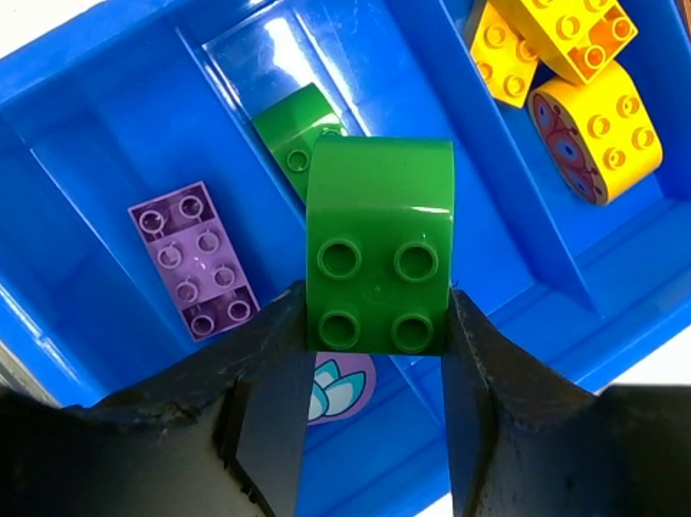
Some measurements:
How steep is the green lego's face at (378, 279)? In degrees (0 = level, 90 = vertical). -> 13°
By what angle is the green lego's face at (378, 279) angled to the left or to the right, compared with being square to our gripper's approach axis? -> To the right by 1°
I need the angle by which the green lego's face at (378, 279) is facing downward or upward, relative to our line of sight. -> Downward by 17°
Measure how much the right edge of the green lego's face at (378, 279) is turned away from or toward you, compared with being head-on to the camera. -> Toward me by 2°
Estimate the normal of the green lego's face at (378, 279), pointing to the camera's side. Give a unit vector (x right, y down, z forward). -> (-0.09, 0.26, -0.96)
